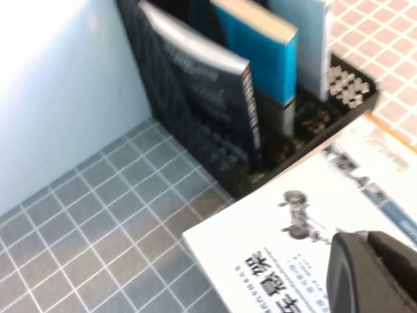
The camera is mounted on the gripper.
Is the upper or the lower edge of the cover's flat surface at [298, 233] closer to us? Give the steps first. Normal (right, down, forward): (-0.08, -0.61, -0.79)
Result: lower
